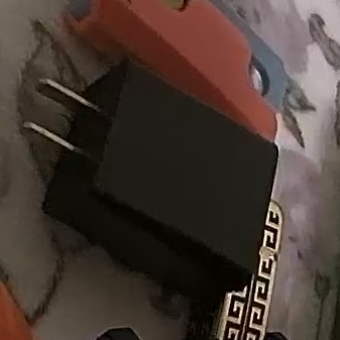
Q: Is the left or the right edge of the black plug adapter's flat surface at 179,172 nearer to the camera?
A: The left edge
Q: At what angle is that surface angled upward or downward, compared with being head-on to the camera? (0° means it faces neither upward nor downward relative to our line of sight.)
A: Upward by 16 deg
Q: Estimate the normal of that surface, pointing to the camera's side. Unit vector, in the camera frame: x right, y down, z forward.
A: [0.56, -0.23, -0.79]
